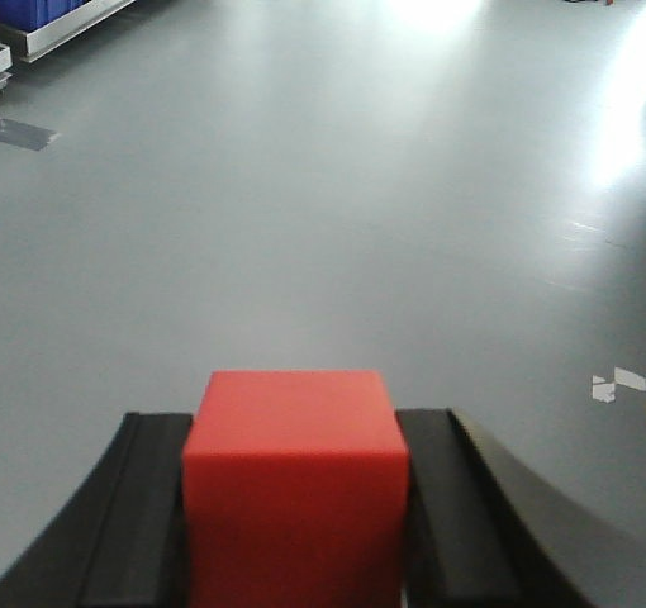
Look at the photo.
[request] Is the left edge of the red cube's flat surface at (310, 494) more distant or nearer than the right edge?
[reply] Nearer
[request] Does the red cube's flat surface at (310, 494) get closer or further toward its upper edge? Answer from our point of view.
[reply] Closer
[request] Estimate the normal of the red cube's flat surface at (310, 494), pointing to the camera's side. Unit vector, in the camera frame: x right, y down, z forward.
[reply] (0.13, 0.39, -0.91)
